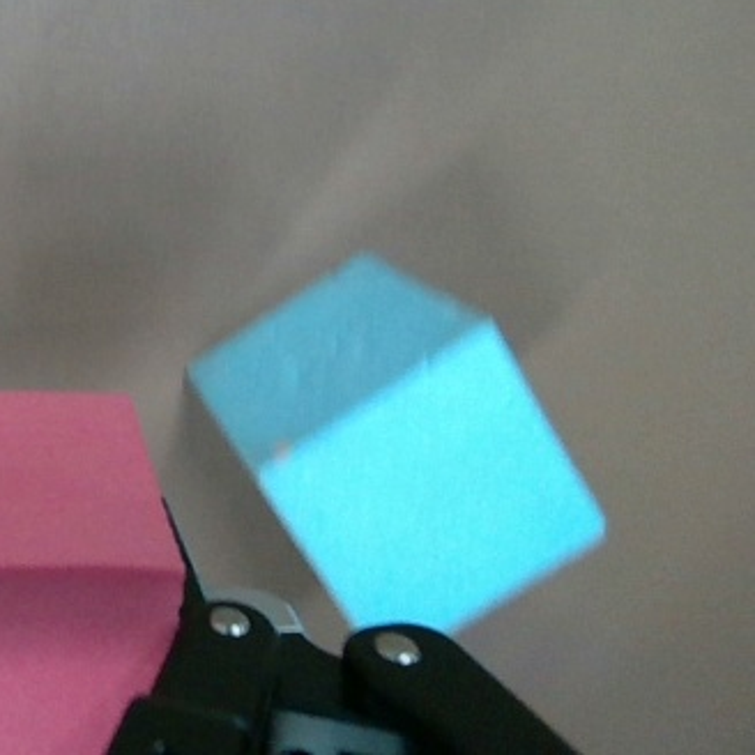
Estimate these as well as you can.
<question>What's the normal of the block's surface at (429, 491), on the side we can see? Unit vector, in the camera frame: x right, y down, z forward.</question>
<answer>[0.38, 0.36, -0.85]</answer>
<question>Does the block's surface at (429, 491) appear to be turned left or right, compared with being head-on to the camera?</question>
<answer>right</answer>
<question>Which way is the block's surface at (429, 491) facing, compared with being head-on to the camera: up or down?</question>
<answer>down</answer>
